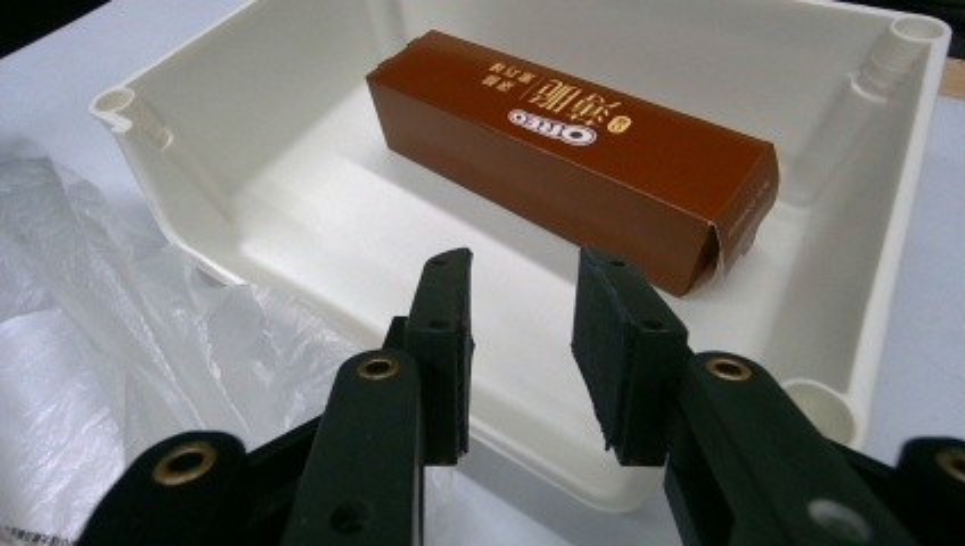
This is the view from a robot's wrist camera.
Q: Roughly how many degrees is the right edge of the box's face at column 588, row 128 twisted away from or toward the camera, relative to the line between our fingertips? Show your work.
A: Normal (right, down, forward): x=-0.14, y=-0.56, z=-0.82
Line between the fingertips: x=1.00, y=0.01, z=0.01
Result: toward by 9°
